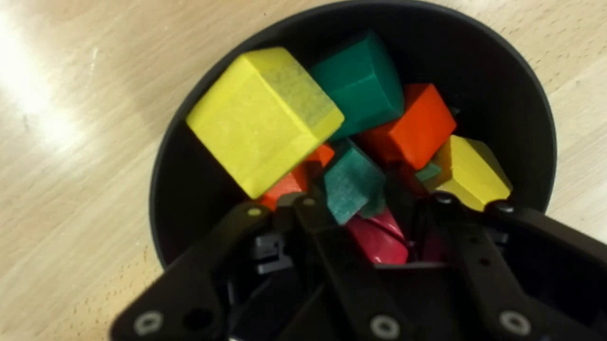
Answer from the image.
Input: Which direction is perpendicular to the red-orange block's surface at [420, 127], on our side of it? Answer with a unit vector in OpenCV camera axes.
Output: (0.38, 0.08, -0.92)
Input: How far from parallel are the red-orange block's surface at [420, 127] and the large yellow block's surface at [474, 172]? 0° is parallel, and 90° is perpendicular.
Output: 33 degrees.
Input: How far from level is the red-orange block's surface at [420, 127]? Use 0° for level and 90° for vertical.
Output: 25 degrees.
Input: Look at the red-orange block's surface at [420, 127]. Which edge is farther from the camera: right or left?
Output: Right.
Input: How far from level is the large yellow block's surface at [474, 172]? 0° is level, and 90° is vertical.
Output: 57 degrees.
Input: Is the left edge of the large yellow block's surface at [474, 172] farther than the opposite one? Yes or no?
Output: No.
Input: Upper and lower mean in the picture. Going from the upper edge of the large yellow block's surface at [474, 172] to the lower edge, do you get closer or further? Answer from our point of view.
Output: Closer.
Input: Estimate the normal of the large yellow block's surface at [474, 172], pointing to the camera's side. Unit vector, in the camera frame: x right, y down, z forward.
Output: (0.50, -0.44, -0.74)
